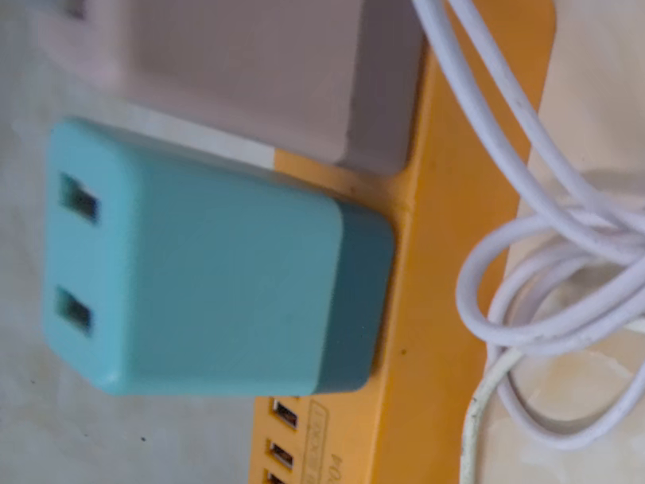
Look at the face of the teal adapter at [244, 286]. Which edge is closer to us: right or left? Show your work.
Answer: Normal (right, down, forward): (0.45, 0.24, -0.86)
Result: Left
